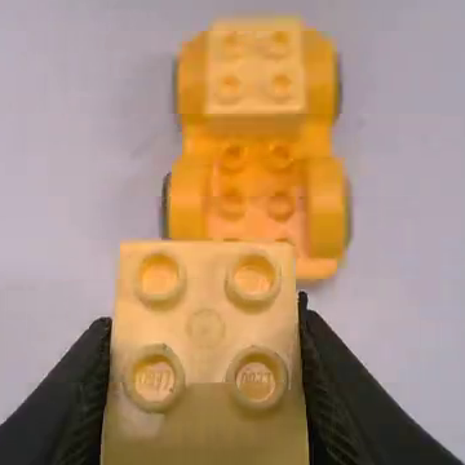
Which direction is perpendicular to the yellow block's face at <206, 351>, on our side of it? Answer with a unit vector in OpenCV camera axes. x=0.04, y=-0.31, z=-0.95
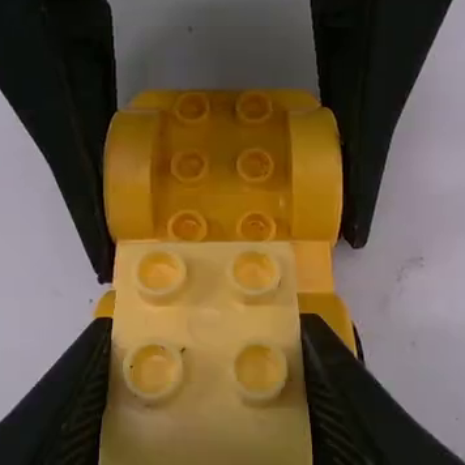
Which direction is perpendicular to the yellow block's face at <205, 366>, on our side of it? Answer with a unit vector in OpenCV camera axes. x=0.01, y=-0.43, z=-0.90
